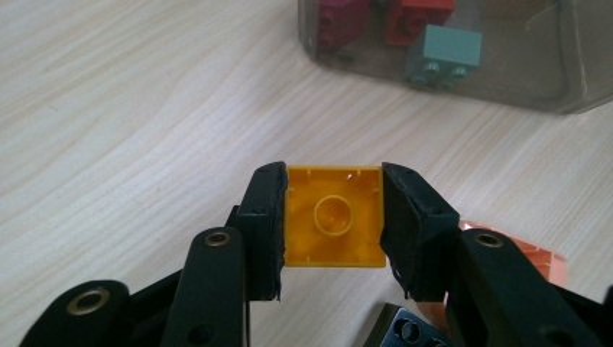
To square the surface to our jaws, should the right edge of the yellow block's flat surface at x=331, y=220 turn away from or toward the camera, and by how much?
0°

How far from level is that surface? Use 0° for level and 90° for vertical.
8°

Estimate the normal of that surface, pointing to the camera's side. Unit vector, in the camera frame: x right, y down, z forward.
[0.00, -0.20, -0.98]

